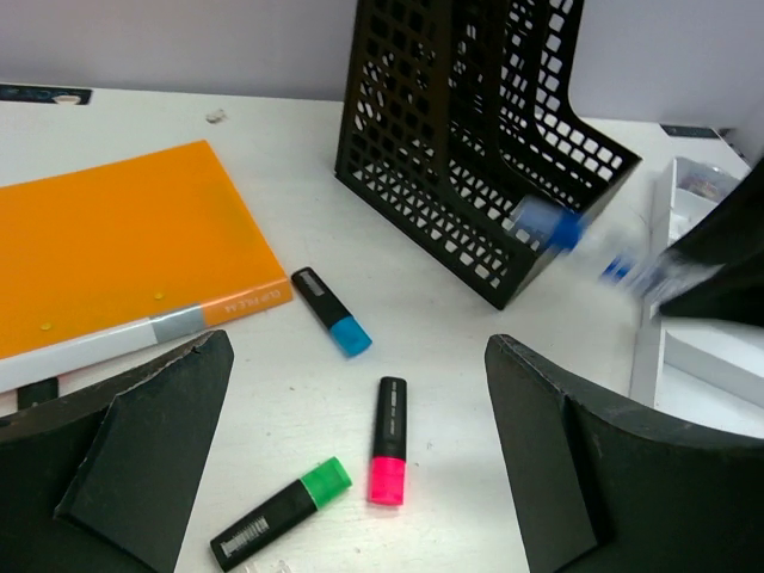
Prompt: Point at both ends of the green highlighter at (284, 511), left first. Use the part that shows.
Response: (215, 556) and (346, 470)

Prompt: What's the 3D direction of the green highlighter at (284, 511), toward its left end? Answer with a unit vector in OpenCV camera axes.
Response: x=-0.81, y=0.39, z=-0.44

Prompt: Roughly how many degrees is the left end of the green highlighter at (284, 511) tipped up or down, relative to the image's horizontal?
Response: Down by 33°.

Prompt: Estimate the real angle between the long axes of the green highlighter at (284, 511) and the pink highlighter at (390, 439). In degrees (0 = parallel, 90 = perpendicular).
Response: 50°.

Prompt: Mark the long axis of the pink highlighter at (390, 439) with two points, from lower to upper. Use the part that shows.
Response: (385, 505) and (394, 377)

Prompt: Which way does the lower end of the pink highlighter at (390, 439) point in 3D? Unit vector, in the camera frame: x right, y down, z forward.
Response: x=-0.08, y=0.77, z=-0.63

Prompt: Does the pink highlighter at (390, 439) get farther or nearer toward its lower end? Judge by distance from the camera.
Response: Nearer.

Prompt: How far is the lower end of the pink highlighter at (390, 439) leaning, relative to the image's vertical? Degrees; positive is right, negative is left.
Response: -4

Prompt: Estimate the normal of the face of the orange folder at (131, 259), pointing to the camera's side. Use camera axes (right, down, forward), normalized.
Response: x=0.16, y=-0.62, z=-0.77

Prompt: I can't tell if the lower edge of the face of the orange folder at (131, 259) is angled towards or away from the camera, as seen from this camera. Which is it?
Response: Towards.

